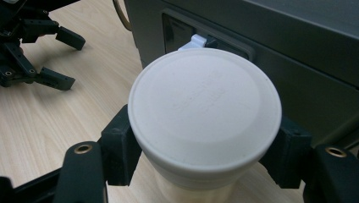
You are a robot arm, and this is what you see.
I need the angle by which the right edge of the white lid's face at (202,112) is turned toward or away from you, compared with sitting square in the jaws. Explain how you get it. Normal (right, down, forward): [0.01, -0.57, -0.82]
Line between the fingertips: [1.00, 0.01, 0.01]
Result: 0 degrees.
